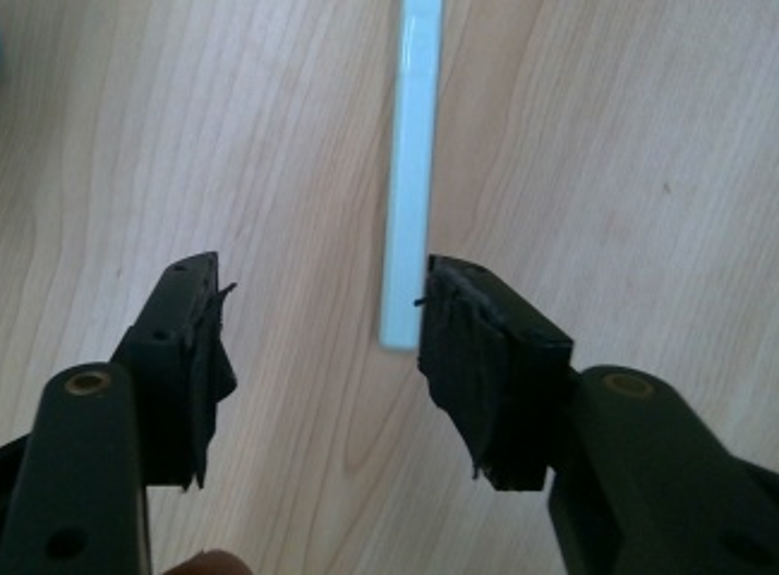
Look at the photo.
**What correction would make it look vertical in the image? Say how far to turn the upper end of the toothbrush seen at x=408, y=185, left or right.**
Turn it 3 degrees left.

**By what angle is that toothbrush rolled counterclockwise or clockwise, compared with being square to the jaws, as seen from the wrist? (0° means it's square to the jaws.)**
2 degrees clockwise.

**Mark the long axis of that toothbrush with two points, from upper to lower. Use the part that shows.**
x=417, y=0 and x=400, y=349

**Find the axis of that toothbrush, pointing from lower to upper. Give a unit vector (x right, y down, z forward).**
x=0.05, y=-1.00, z=-0.07

